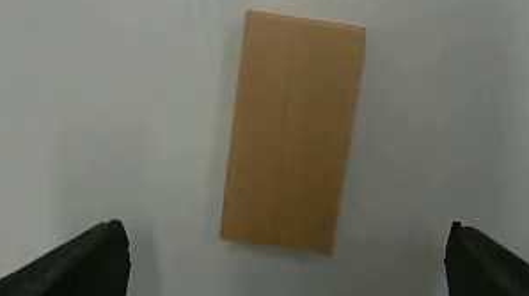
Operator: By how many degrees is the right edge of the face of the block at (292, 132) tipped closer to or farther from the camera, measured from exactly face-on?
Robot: 1° closer
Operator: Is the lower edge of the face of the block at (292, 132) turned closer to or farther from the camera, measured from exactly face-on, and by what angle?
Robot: 10° farther
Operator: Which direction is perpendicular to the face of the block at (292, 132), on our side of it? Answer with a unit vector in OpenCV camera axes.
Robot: x=-0.06, y=0.20, z=-0.98
